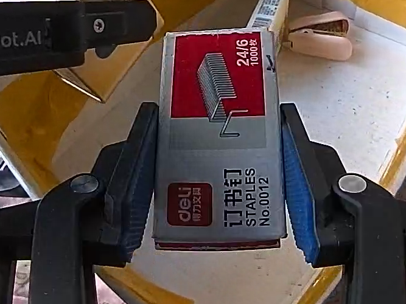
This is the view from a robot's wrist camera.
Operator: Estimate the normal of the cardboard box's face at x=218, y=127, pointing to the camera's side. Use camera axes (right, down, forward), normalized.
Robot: x=-0.13, y=-0.25, z=-0.96
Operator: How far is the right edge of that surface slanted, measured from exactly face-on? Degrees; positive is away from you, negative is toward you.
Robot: -6
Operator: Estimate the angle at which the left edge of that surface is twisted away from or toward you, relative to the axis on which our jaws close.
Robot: 6 deg away
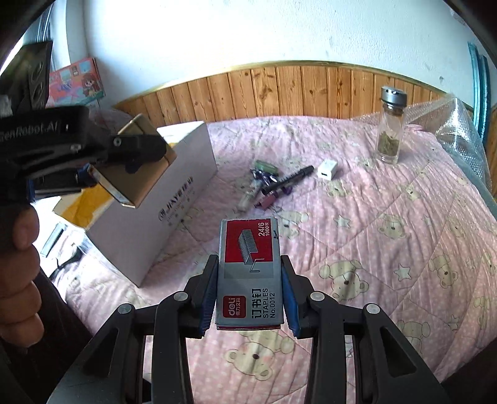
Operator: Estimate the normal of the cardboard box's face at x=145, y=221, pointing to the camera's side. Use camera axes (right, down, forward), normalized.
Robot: x=0.95, y=0.10, z=-0.30
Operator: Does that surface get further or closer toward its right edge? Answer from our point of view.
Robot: Further
